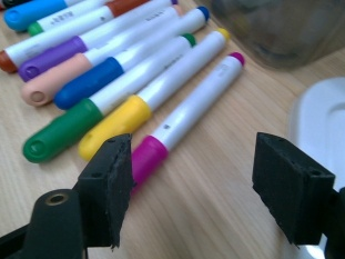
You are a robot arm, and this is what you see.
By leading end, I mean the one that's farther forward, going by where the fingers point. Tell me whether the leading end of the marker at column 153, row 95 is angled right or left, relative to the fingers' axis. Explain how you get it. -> Ends: right column 228, row 34; left column 80, row 154
Axis, left to right (right, down, forward): x=0.67, y=-0.62, z=0.41
Fingers: x=0.00, y=-0.29, z=0.96
Result: right
